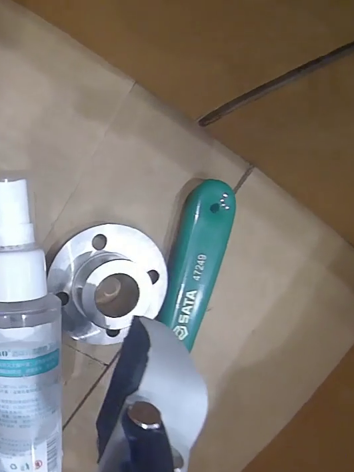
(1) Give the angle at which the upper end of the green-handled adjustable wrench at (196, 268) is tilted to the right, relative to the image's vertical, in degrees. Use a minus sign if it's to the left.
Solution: 15
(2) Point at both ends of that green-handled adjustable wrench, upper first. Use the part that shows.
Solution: (218, 179) and (174, 346)
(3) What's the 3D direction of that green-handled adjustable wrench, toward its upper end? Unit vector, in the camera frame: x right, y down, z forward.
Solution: (0.18, -0.98, 0.02)
